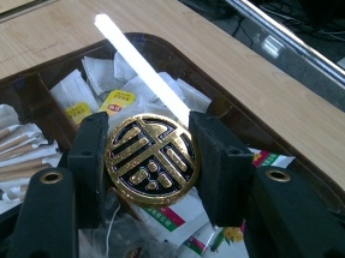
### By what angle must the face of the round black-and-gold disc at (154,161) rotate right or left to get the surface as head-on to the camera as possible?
turn it 6 degrees left

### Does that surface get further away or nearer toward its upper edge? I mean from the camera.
further away

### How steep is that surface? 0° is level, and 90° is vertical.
7 degrees

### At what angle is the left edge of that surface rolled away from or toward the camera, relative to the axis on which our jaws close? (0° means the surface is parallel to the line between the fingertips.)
1 degree away from the camera

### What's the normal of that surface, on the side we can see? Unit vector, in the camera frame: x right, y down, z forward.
[0.15, -0.47, -0.87]

